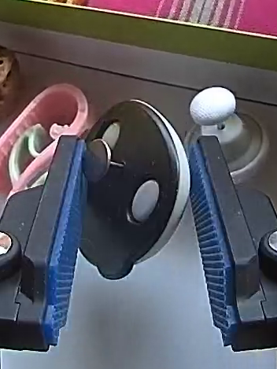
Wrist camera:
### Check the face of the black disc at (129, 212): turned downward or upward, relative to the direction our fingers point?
Up.

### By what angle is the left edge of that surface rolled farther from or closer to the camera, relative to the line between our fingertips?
Farther by 34 deg.

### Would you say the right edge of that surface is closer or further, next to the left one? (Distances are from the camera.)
Closer.

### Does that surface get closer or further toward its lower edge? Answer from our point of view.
Further.

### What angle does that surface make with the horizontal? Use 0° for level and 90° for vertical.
33 deg.

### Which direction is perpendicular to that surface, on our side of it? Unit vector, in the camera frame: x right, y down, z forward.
[-0.55, 0.09, -0.83]

